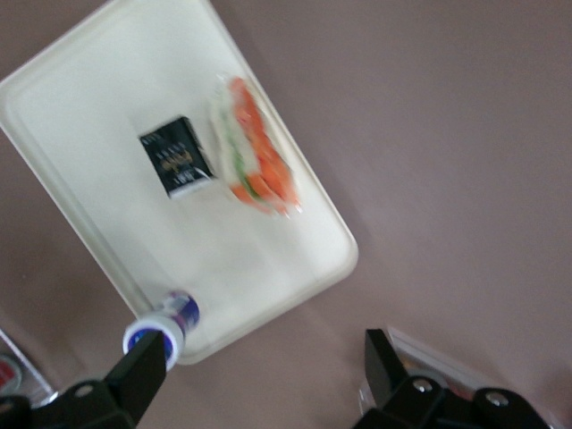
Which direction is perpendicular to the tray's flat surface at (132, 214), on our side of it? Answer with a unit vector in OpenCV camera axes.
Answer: [-0.03, 0.14, -0.99]
